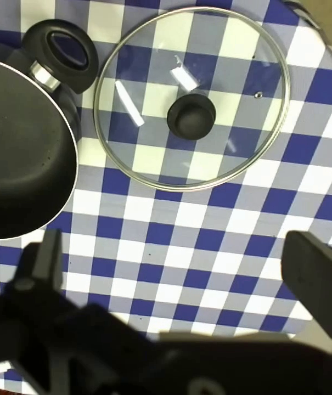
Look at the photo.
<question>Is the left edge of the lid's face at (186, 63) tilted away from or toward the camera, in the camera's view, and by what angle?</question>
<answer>7 deg toward.</answer>
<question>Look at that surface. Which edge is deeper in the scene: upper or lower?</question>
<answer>Lower.</answer>
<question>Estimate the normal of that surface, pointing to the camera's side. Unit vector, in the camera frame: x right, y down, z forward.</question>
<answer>[0.08, 0.55, -0.83]</answer>
